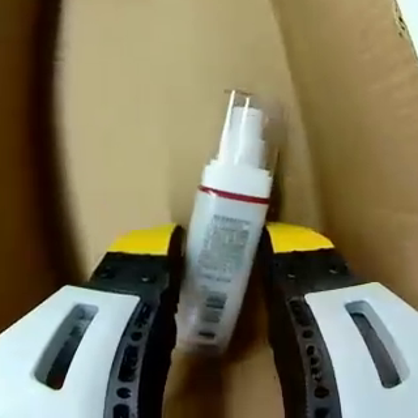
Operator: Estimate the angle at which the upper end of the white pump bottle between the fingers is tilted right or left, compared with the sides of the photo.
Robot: 12° right
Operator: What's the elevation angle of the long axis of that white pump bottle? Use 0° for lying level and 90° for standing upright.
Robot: 14°
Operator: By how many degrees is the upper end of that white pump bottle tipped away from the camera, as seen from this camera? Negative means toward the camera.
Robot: 1
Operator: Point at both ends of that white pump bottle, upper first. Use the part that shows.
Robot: <252, 93> and <199, 351>
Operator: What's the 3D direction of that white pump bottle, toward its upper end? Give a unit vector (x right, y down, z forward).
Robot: (0.21, -0.98, 0.06)
